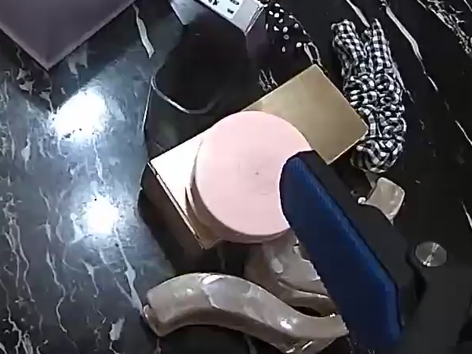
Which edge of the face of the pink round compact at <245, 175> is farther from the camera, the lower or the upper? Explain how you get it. Normal (right, down, forward): (0.27, -0.28, -0.92)
Result: the upper edge
